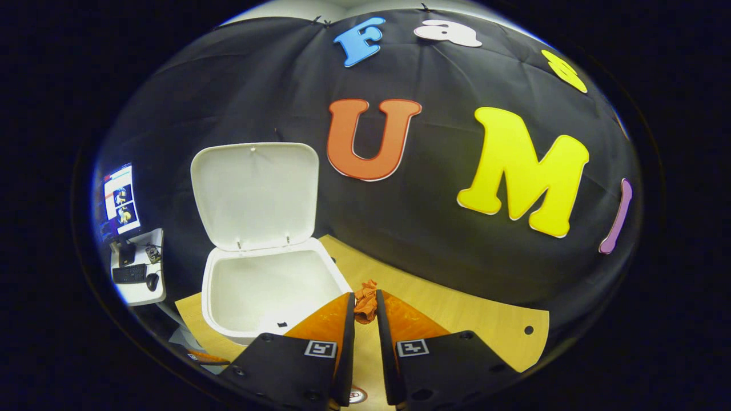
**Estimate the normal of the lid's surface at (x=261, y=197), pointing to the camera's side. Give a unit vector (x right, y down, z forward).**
x=0.43, y=0.38, z=-0.82

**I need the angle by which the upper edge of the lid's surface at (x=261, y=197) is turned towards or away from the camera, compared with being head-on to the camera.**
Towards the camera by 19 degrees.

